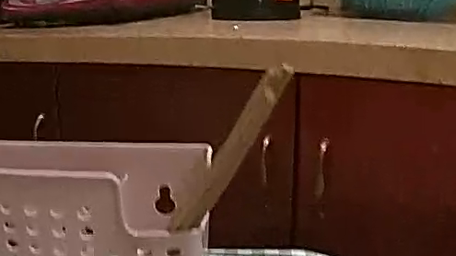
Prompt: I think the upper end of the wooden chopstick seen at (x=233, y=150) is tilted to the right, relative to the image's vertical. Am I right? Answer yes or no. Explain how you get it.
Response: Ends: upper (x=286, y=64); lower (x=177, y=234)
Result: yes

